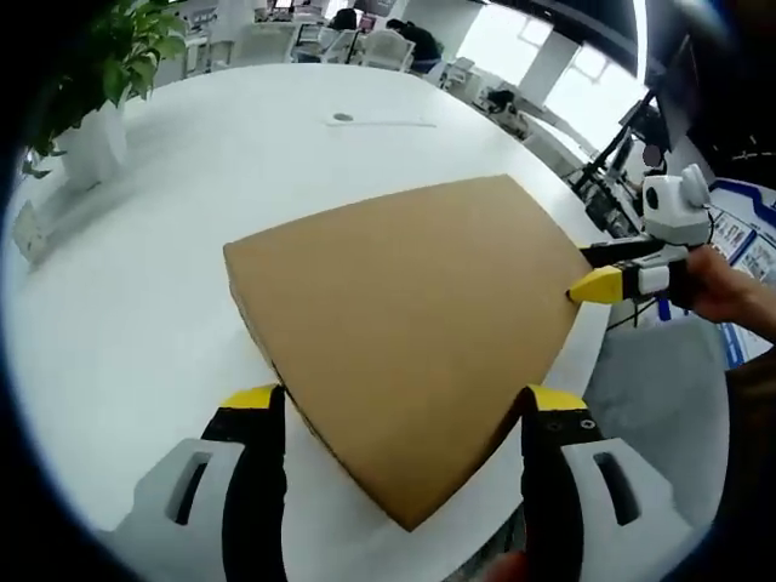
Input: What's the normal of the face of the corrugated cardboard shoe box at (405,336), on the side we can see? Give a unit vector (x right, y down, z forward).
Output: [0.28, -0.50, -0.82]
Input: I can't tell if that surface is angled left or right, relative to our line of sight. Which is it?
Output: right
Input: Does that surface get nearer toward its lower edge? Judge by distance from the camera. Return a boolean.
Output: true
